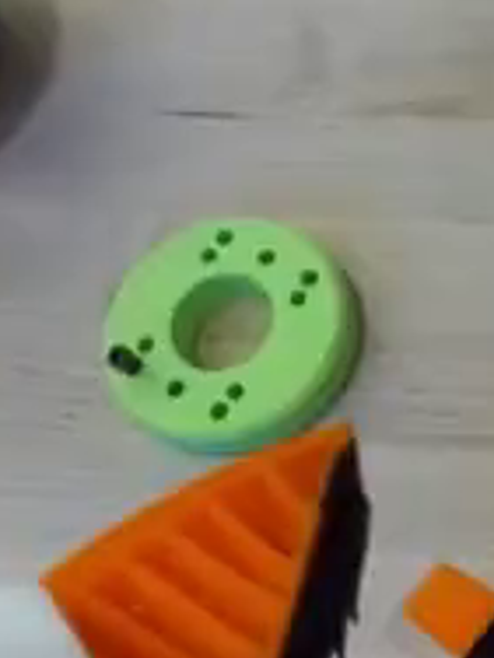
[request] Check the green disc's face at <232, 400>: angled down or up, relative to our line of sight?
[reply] Up.
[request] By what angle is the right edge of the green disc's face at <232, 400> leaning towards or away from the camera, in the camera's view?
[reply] 23 degrees towards.
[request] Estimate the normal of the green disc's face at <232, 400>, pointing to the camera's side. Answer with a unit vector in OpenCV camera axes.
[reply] (-0.35, -0.41, -0.84)
